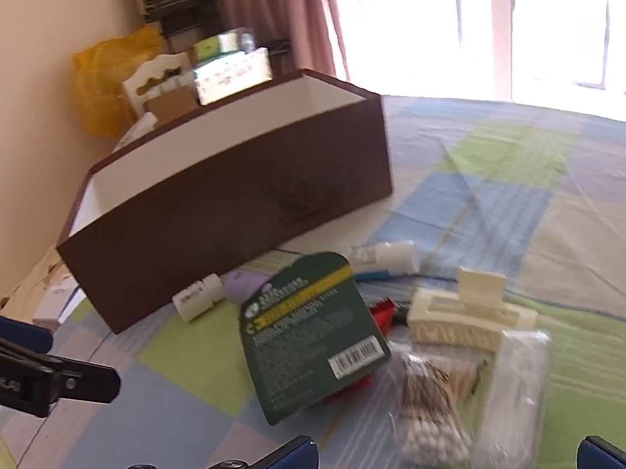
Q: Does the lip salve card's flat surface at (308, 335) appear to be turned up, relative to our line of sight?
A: Yes
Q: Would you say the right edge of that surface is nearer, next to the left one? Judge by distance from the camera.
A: Yes
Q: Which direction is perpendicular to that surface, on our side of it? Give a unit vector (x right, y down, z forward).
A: [-0.38, -0.63, -0.68]
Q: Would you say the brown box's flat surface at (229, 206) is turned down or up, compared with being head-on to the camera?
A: Down
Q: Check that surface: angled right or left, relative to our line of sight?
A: Right
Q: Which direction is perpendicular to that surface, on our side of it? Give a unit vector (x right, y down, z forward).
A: [0.35, 0.45, -0.82]
